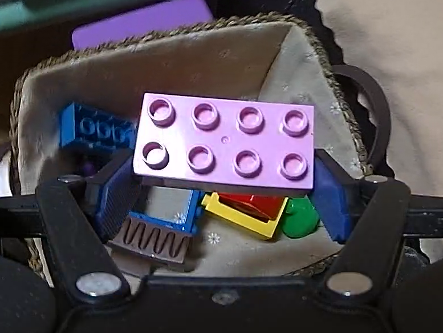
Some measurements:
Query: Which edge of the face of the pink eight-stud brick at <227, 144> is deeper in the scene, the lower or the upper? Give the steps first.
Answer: Normal (right, down, forward): [-0.01, -0.27, -0.96]
Result: The upper edge.
